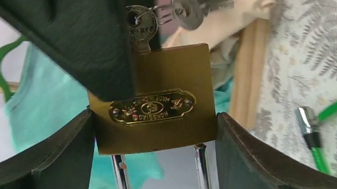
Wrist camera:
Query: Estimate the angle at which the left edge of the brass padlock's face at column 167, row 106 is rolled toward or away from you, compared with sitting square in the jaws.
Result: toward me by 3°
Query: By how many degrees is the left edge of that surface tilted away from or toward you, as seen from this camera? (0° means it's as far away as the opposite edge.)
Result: toward me by 4°
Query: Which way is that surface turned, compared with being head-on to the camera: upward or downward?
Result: downward
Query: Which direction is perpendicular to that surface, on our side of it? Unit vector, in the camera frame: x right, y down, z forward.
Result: (0.07, 0.24, -0.97)
